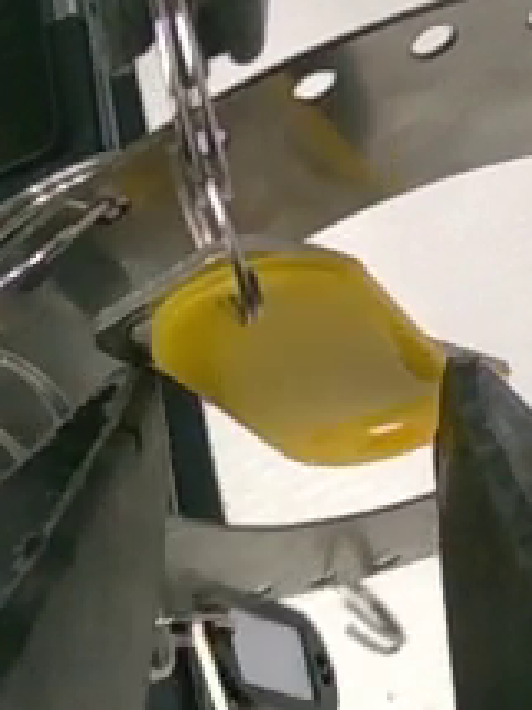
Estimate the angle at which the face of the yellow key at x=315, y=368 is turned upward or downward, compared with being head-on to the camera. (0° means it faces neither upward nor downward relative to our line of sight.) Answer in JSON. {"direction": "down", "degrees": 50}
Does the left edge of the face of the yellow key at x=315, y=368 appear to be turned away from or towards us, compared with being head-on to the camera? towards
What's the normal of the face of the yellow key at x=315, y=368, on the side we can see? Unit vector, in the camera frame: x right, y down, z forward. (0.11, 0.75, -0.65)
